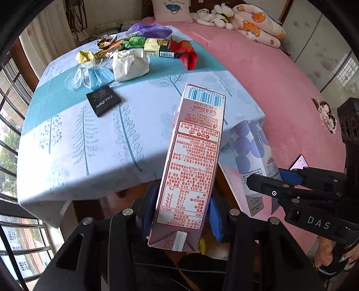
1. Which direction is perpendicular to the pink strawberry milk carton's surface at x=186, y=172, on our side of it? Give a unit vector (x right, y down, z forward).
(0.12, -0.21, -0.97)
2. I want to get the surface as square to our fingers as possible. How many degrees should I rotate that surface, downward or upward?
turn it 25 degrees down
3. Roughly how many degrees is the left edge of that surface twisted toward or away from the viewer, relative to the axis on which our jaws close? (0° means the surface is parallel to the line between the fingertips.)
6 degrees toward
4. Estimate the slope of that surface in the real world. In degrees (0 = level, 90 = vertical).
13 degrees
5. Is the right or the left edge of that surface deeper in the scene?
right
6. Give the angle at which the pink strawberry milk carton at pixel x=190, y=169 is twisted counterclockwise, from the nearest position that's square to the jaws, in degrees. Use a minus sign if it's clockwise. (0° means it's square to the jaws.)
-12
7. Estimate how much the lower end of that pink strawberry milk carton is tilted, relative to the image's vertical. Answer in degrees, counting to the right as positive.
-10
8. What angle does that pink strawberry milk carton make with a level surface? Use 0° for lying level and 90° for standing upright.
12 degrees
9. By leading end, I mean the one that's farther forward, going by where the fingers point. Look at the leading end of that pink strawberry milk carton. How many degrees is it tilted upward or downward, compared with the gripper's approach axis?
64 degrees up
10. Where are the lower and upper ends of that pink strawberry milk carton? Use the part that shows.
x=173, y=251 and x=203, y=85
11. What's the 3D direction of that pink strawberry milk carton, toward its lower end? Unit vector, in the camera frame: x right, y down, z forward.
(-0.19, 0.95, -0.23)
